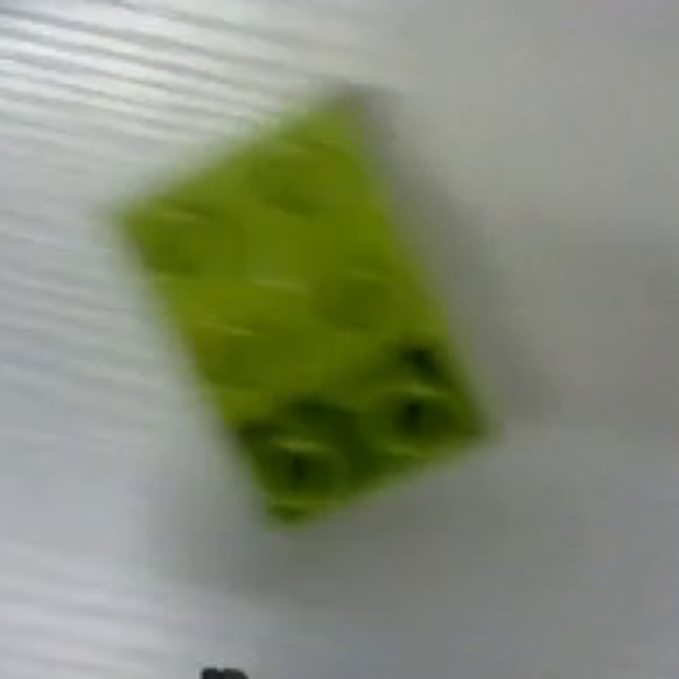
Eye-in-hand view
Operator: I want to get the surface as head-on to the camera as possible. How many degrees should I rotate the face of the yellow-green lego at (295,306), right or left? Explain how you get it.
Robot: Normal (right, down, forward): x=-0.05, y=0.17, z=-0.98
Result: turn it 4 deg right
